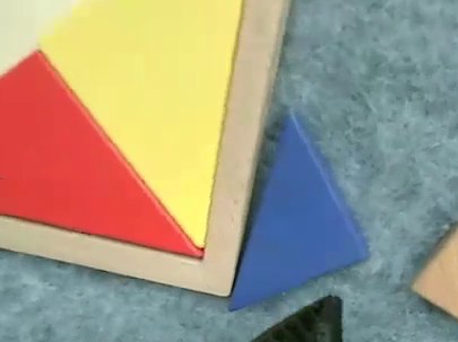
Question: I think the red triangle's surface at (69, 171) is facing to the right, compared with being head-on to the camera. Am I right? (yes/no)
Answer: no

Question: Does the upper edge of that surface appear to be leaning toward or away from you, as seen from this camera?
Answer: toward me

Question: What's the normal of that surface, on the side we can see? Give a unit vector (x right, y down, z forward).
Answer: x=-0.29, y=0.29, z=-0.91

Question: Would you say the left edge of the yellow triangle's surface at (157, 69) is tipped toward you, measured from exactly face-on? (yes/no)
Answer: no

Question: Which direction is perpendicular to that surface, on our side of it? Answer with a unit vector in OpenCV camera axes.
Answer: x=-0.29, y=0.28, z=-0.92

